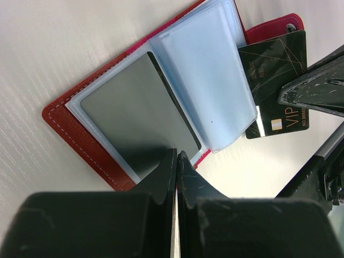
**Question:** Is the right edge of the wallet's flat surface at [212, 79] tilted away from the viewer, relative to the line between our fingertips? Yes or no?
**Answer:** Yes.

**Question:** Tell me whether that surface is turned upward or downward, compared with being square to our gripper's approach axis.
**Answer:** Upward.

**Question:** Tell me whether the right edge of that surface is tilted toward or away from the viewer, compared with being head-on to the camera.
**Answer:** Away from the viewer.

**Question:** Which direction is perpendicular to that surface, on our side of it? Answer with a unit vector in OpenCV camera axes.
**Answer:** (0.42, 0.20, -0.89)

